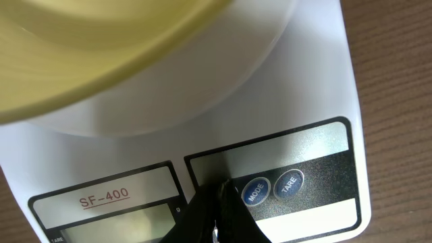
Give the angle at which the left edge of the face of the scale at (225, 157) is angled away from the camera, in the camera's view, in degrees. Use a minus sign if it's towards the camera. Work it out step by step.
Normal (right, down, forward): (-0.01, 0.24, -0.97)
Result: -2
